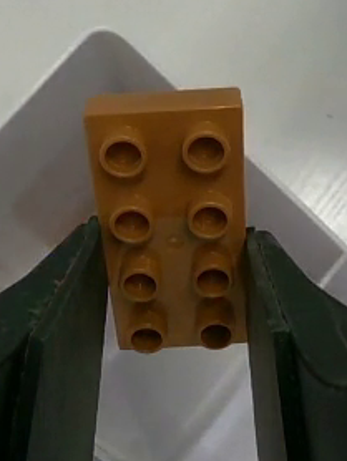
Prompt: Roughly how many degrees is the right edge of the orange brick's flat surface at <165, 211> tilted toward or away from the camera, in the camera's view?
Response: Toward by 3 degrees.

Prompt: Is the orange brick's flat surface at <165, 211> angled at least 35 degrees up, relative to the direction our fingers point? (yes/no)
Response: No.

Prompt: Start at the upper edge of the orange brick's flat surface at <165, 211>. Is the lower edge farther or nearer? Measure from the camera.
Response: Farther.

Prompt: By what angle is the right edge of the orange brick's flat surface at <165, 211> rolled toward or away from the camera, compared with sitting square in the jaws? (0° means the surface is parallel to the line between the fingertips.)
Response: 0 degrees.

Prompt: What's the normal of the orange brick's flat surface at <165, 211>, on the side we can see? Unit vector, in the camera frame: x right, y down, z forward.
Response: (-0.04, 0.49, -0.87)

